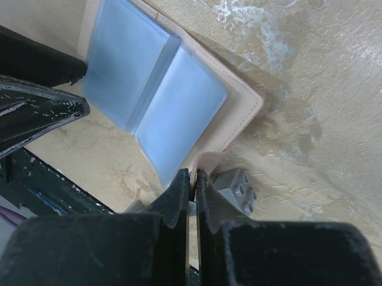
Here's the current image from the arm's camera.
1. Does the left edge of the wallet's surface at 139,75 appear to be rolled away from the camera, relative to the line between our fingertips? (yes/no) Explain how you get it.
Normal (right, down, forward): x=-0.44, y=0.33, z=-0.83
Line between the fingertips: x=1.00, y=0.00, z=-0.02
Result: yes
